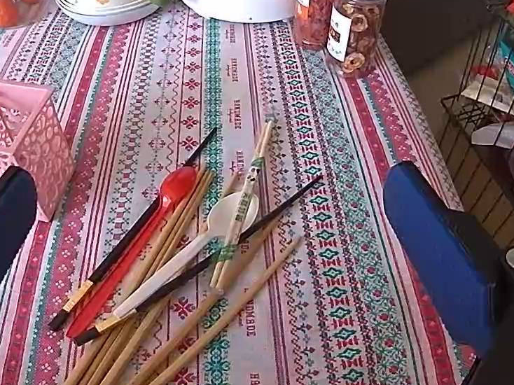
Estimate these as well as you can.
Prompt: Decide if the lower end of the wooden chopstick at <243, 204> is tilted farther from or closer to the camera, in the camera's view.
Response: Closer.

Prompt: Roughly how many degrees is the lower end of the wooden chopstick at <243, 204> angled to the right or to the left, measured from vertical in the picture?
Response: Left by 19 degrees.

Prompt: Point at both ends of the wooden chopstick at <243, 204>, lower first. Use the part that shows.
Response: <213, 287> and <271, 119>

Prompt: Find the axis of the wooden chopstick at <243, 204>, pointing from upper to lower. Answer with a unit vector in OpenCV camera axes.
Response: x=-0.23, y=0.74, z=-0.63

